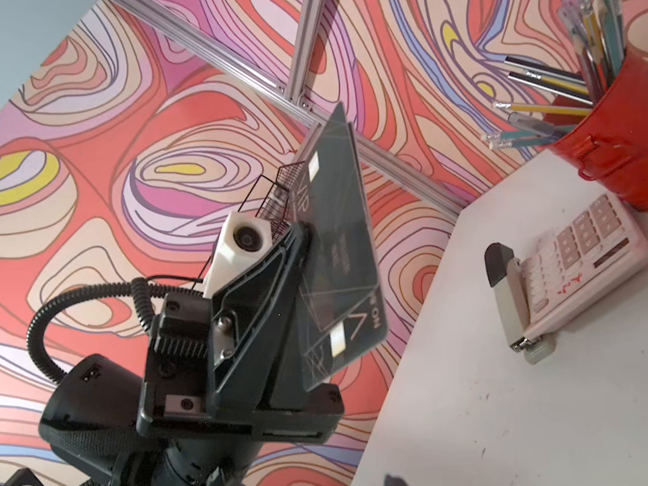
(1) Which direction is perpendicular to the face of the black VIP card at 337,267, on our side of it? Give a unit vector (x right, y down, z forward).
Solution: x=-0.87, y=-0.20, z=-0.45
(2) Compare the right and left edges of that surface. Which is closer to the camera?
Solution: right
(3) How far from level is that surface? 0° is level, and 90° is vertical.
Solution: 29 degrees
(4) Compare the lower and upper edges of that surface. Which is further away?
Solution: upper
